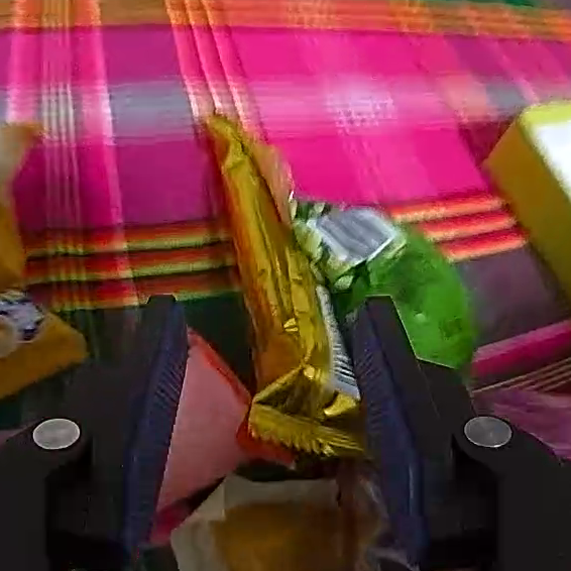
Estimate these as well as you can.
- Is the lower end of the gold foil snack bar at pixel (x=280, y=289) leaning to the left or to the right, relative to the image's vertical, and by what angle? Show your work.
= Ends: lower (x=324, y=468); upper (x=237, y=108)
Result: to the right by 14 degrees
